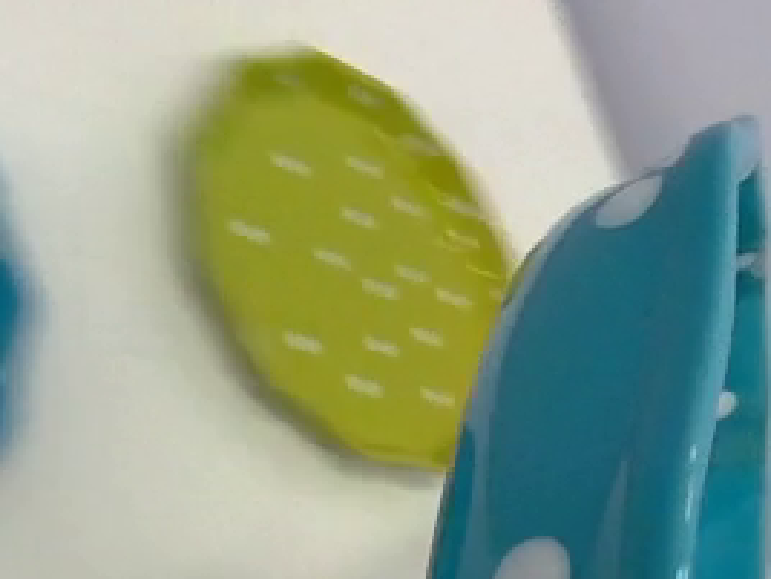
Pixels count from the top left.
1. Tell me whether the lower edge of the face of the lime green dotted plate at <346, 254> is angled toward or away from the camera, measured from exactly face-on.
Toward
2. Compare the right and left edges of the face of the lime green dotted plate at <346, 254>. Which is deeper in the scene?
Right
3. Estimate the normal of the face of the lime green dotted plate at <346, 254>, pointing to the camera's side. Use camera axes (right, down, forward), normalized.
x=0.68, y=-0.38, z=-0.63
